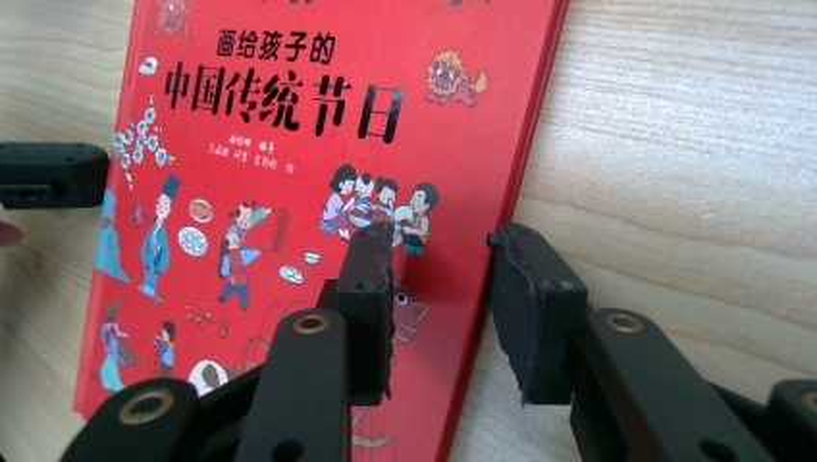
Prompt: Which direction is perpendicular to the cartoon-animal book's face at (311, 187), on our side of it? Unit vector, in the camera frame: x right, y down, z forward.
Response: x=-0.45, y=0.01, z=-0.89

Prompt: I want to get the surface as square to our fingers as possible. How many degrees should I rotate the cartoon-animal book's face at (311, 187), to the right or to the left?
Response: Turn it 28 deg to the right

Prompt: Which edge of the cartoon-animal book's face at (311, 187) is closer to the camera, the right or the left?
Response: The right edge

